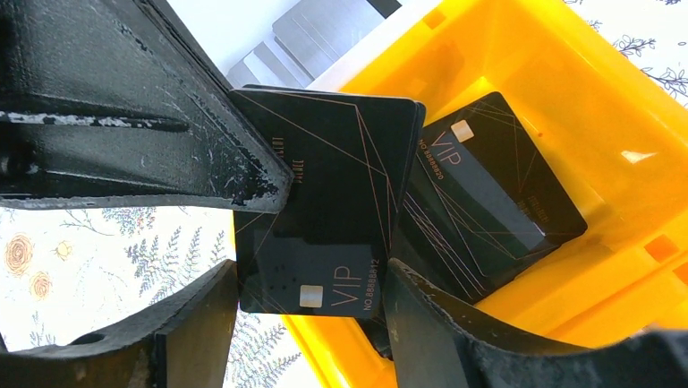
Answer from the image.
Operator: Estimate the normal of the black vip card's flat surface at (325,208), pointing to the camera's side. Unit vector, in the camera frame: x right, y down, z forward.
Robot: x=0.05, y=0.41, z=-0.91
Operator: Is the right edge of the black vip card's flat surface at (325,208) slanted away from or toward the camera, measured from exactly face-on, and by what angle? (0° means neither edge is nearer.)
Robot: away from the camera by 1 degree
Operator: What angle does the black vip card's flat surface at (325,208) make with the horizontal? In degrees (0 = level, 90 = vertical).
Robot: 41 degrees
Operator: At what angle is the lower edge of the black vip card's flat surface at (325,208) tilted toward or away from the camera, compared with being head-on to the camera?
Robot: away from the camera by 26 degrees
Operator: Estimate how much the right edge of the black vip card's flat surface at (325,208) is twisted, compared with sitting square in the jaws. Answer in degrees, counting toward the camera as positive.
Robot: 1
